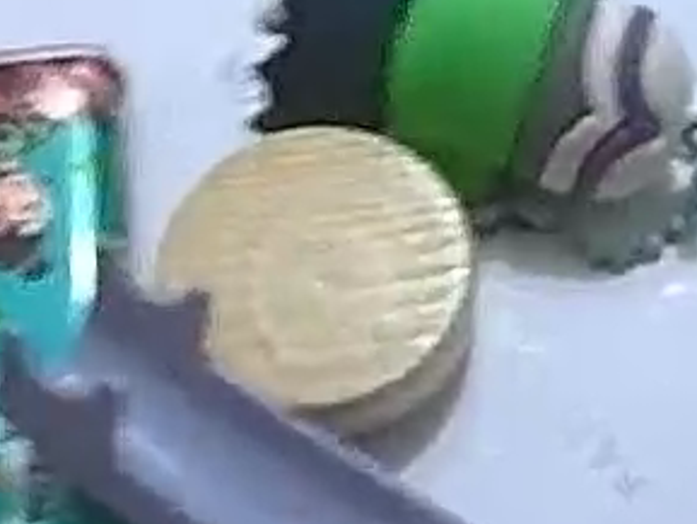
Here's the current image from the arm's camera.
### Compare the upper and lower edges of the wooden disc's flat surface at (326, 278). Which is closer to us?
Lower.

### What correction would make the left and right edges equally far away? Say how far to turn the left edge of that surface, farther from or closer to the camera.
Turn it closer to the camera by 5 degrees.

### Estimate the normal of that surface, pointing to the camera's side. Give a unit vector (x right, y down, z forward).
(-0.06, -0.35, -0.93)

